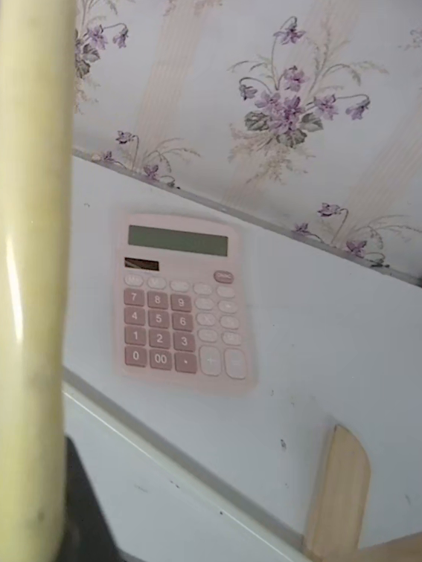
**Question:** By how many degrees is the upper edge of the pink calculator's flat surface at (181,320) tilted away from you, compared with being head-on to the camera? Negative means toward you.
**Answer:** 22

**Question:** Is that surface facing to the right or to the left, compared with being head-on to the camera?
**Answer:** right

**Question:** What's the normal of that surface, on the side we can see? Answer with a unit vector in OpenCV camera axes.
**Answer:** x=0.34, y=-0.43, z=-0.84

